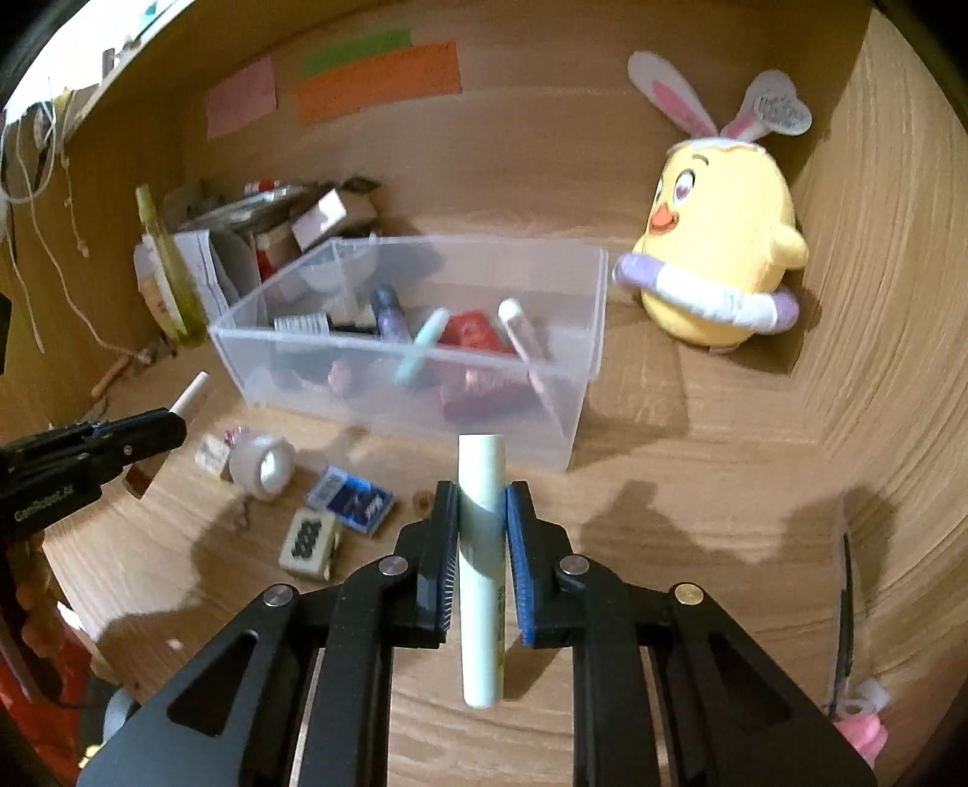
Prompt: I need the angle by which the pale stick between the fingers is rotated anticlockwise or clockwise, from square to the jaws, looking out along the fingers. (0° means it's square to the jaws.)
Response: 0 degrees.

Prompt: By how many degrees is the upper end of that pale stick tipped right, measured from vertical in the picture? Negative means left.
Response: 0

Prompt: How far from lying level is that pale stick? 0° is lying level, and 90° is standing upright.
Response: 44 degrees.

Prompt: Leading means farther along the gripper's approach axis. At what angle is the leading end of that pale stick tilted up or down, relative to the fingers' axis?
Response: Up by 72 degrees.

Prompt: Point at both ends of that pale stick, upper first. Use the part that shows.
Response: (482, 435) and (482, 708)

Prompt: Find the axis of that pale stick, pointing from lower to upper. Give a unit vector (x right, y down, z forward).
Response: x=0.00, y=-1.00, z=0.09

